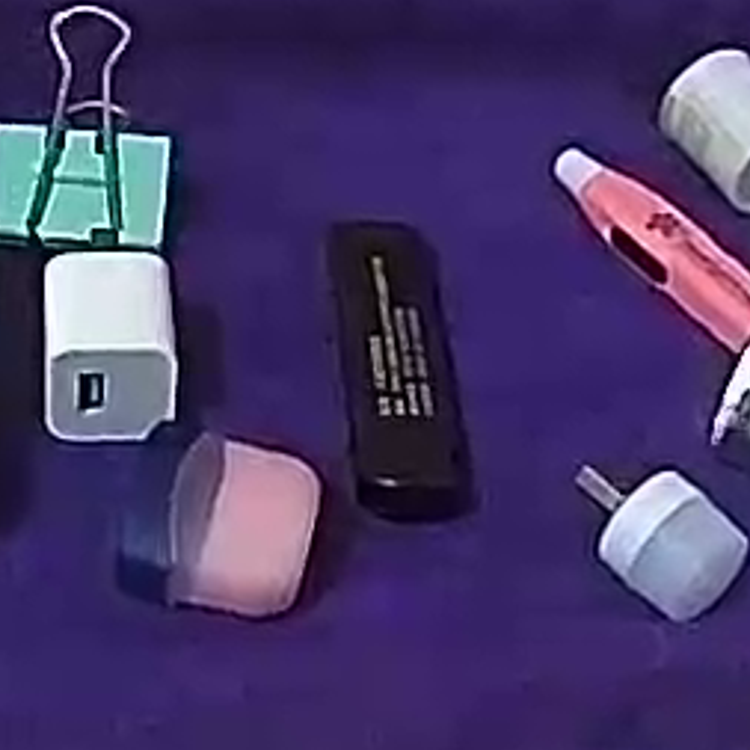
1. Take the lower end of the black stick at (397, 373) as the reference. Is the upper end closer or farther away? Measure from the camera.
Farther away.
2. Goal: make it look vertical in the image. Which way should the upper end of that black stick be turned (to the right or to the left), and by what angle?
Turn it right by 9 degrees.
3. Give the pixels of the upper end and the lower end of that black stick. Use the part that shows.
(371, 221) and (421, 526)
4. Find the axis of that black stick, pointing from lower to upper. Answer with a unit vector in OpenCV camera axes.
(-0.11, -0.75, 0.65)
